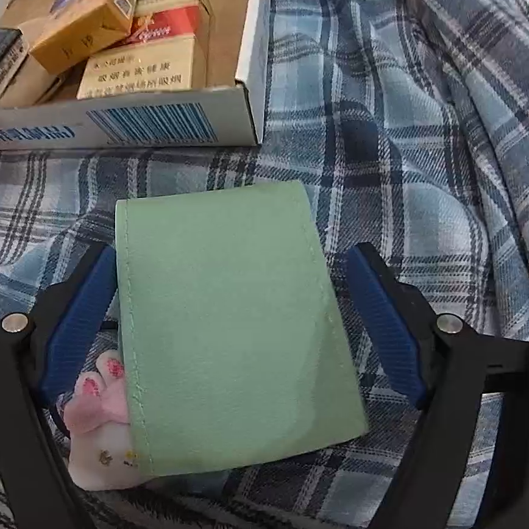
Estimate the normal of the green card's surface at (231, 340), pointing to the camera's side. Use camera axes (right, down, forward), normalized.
(0.15, -0.28, -0.95)

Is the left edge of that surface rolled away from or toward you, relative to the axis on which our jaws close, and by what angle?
4 degrees toward.

